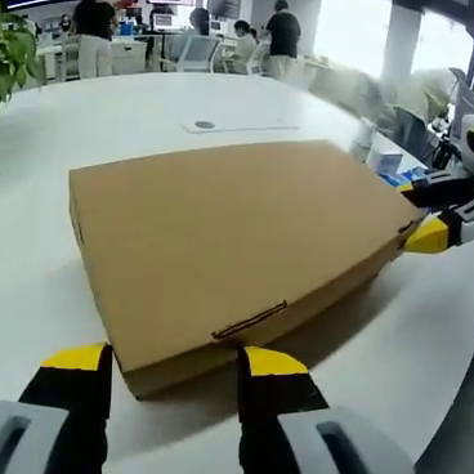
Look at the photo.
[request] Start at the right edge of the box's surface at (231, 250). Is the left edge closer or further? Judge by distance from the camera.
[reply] Closer.
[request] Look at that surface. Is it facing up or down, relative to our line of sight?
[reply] Up.
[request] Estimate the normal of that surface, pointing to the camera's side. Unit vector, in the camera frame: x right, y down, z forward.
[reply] x=0.20, y=-0.70, z=-0.68
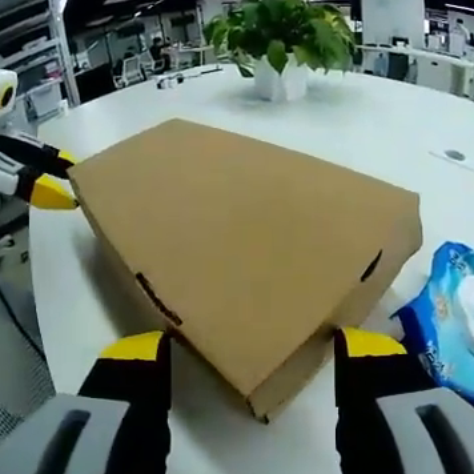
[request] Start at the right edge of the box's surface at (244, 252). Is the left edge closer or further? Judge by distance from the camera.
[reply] Further.
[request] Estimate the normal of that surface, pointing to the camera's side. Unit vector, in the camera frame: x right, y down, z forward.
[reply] x=-0.14, y=-0.72, z=-0.68
